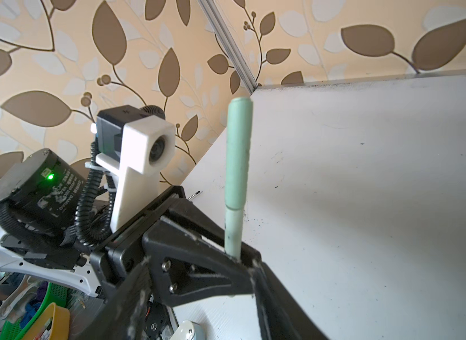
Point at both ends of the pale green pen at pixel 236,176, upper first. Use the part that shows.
240,97 and 232,258
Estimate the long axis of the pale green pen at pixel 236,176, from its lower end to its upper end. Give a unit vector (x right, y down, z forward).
x=0.04, y=-0.90, z=-0.44
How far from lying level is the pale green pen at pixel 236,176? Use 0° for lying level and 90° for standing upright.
51 deg
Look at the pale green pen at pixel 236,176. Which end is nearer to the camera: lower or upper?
upper
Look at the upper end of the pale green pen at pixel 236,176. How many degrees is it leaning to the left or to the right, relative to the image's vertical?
right by 3 deg
